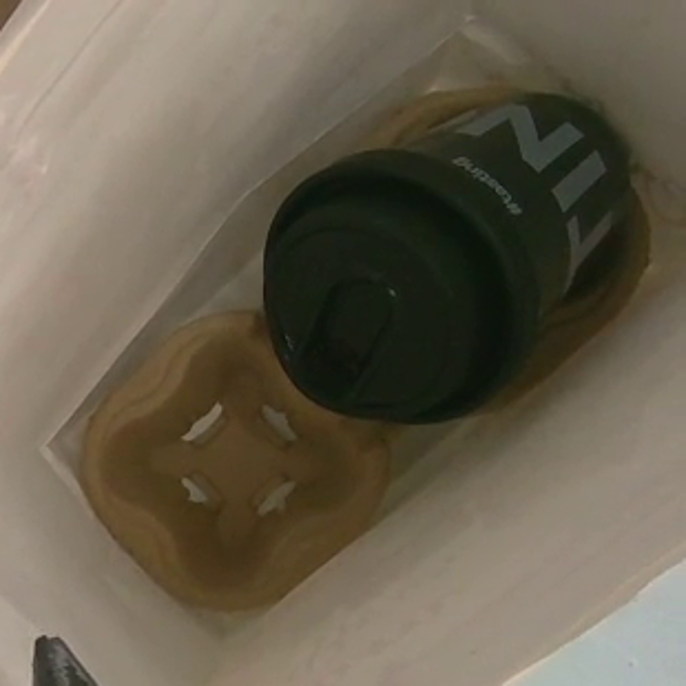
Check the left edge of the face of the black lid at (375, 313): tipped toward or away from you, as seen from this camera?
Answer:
Away from me.
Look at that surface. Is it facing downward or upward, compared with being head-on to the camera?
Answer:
Downward.
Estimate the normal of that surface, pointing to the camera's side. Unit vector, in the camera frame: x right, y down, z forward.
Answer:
(-0.48, 0.42, -0.78)
